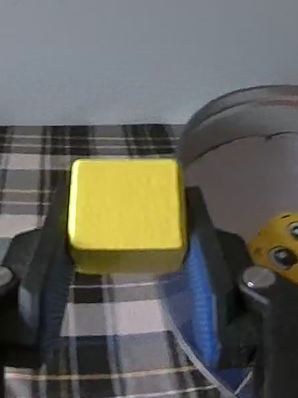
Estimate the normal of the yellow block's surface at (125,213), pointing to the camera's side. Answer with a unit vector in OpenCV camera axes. (0.03, -0.36, -0.93)
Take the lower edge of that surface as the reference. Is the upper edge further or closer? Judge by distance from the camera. Further
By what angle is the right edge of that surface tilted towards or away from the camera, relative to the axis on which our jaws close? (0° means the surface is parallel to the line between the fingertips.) Towards the camera by 2°
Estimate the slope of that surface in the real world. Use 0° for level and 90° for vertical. 26°
